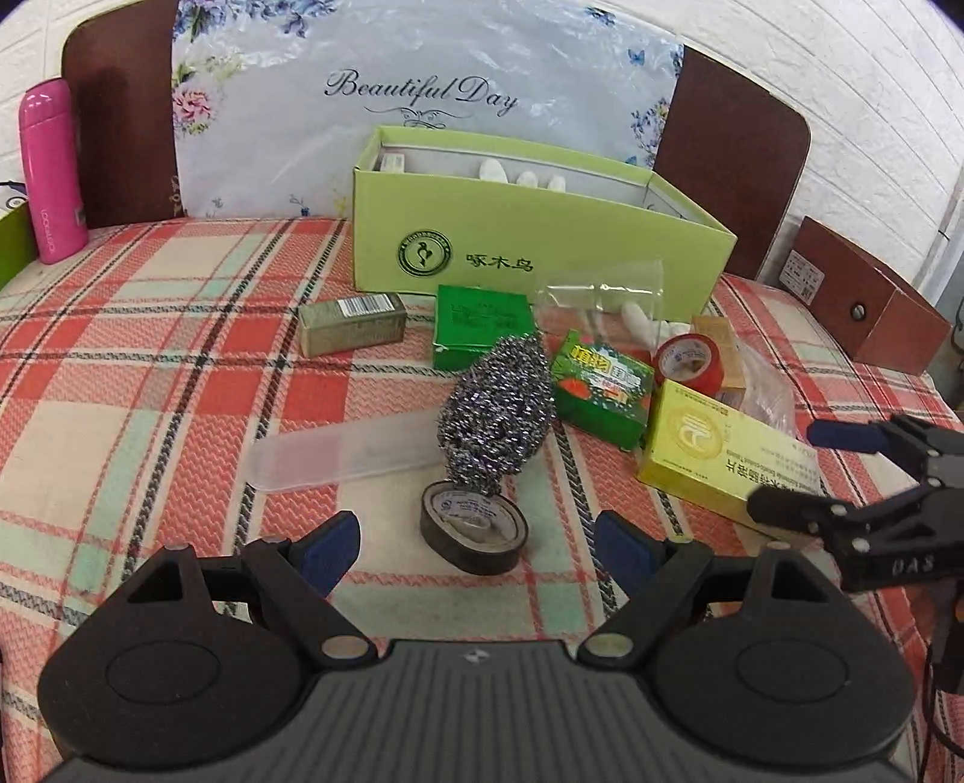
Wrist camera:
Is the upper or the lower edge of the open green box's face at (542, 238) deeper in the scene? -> lower
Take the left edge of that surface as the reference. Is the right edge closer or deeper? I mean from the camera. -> deeper
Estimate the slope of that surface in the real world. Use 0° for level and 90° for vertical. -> 90 deg
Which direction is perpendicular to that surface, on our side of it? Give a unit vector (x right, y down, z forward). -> [0.11, 0.71, -0.70]
